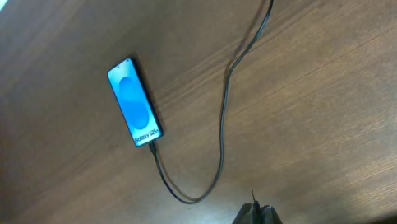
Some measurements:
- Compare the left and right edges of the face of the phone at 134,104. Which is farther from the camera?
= the left edge
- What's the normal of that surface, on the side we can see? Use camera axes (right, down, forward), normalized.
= [-0.58, 0.14, -0.80]
